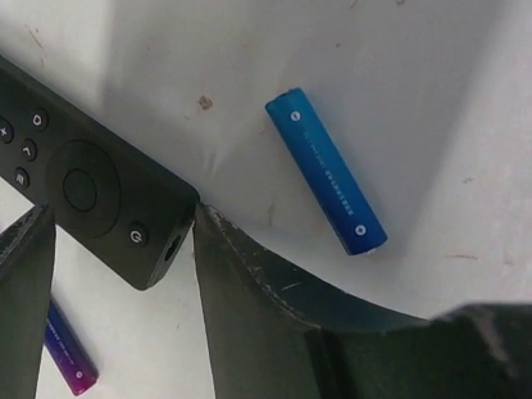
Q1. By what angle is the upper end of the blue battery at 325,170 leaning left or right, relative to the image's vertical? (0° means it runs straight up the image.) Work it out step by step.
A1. Ends: upper 283,94; lower 369,251
Result: Left by 29 degrees

